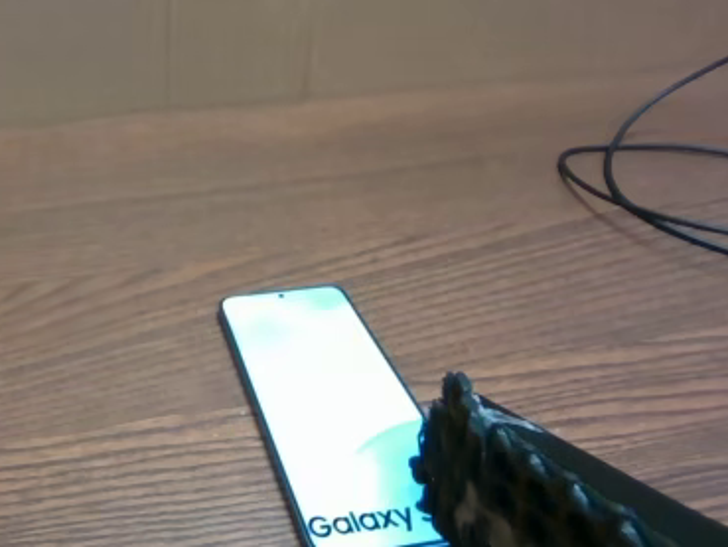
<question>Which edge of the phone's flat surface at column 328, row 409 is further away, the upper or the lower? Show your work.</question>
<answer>Normal (right, down, forward): (0.17, -0.80, -0.58)
Result: Upper</answer>
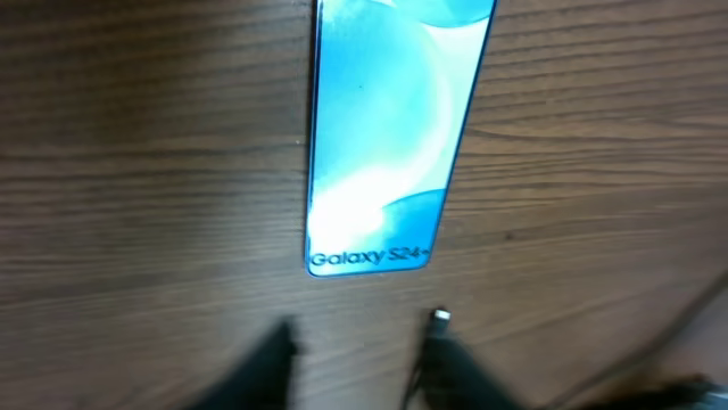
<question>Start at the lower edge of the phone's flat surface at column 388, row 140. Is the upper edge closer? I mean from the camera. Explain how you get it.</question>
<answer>Normal (right, down, forward): (0.25, 0.53, -0.81)
Result: Yes</answer>
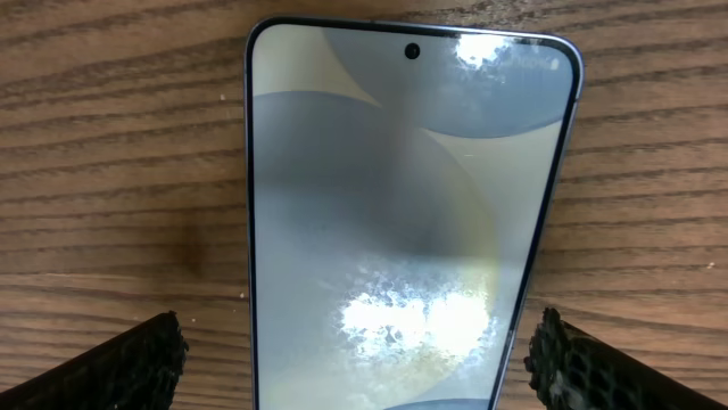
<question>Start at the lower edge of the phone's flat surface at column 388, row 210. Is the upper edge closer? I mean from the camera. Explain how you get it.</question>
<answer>Normal (right, down, forward): (-0.03, 0.35, -0.94)
Result: Yes</answer>
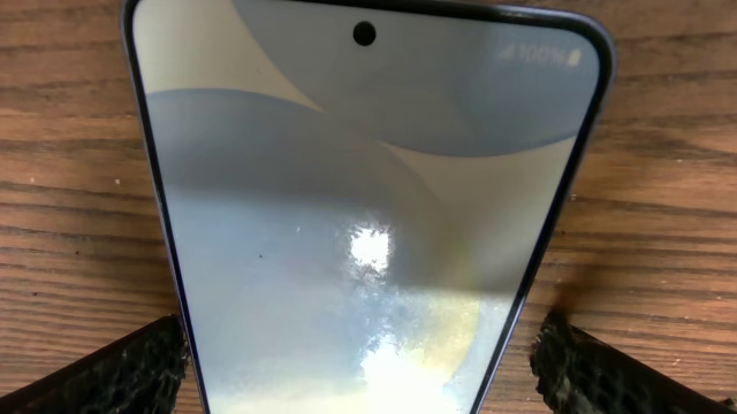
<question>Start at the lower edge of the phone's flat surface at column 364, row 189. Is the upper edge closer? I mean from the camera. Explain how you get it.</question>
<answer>Normal (right, down, forward): (-0.03, 0.46, -0.89)
Result: Yes</answer>
